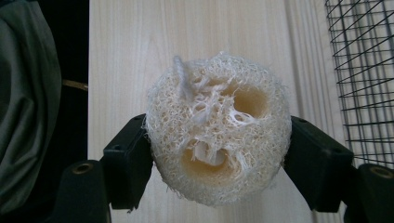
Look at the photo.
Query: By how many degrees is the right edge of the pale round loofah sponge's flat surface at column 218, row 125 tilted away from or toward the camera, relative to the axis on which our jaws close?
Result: toward the camera by 1 deg
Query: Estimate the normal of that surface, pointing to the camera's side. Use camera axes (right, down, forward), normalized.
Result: x=0.00, y=-0.03, z=-1.00
